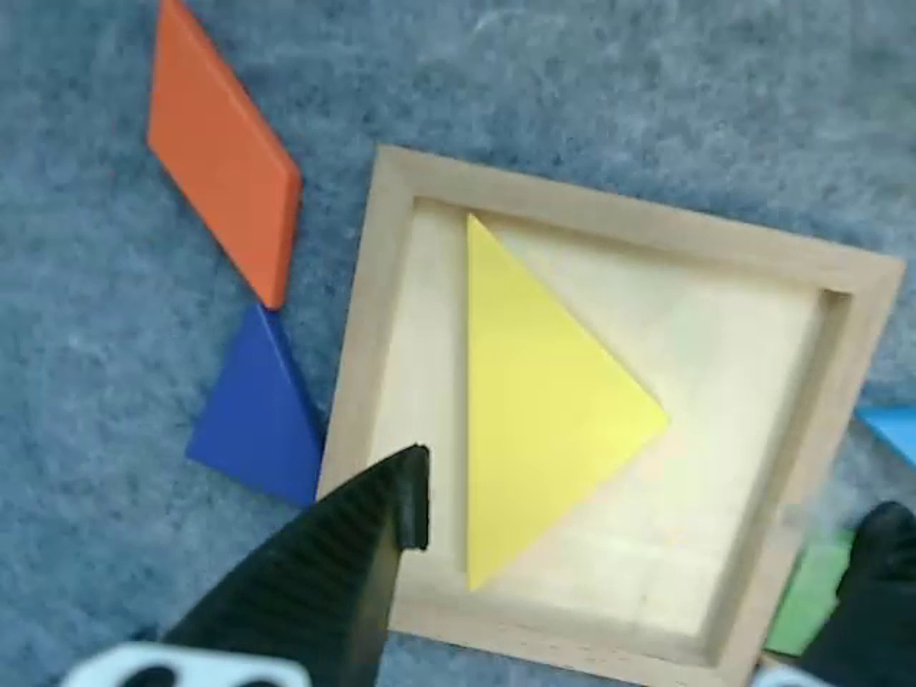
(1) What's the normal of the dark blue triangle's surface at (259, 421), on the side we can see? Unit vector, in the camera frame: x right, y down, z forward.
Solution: [-0.11, 0.23, -0.97]
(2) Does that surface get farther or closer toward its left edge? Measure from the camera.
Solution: farther
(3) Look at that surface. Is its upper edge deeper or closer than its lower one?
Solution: closer
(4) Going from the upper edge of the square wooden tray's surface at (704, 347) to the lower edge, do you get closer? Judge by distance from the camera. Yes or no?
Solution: no
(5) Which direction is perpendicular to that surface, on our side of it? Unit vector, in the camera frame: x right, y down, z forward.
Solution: [-0.16, 0.24, -0.96]
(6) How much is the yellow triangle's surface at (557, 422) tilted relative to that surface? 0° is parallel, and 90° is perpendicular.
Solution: 3°
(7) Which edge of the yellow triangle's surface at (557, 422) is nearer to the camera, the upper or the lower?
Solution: upper
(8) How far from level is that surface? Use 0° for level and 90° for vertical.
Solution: 1°
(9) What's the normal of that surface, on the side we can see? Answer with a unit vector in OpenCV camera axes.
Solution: [-0.13, 0.20, -0.97]
